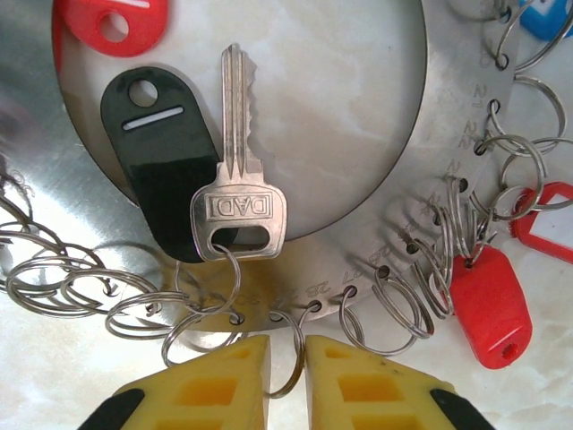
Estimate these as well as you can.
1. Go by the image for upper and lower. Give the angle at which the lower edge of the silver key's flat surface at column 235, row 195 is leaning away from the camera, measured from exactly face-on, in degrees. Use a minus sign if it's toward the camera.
1
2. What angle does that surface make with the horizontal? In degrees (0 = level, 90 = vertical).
10°.
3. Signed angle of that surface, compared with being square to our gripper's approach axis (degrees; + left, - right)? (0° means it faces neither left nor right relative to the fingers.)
-13
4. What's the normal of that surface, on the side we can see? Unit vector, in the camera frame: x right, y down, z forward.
[0.21, 0.07, -0.98]
